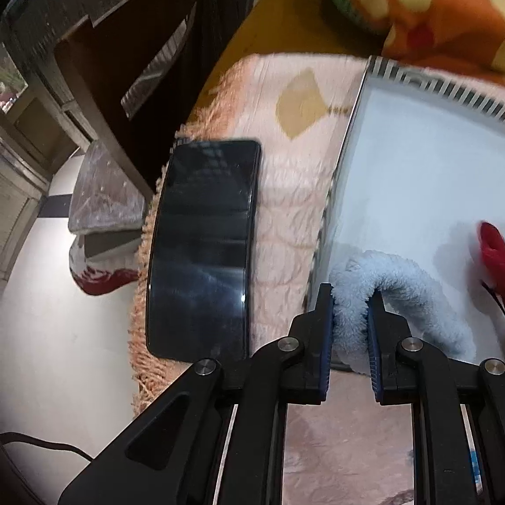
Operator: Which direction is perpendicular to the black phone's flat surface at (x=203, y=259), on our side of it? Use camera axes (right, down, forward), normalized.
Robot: [-0.20, -0.22, -0.96]
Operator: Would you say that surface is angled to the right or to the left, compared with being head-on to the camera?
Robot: left
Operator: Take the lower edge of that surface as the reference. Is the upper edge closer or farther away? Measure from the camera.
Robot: farther away
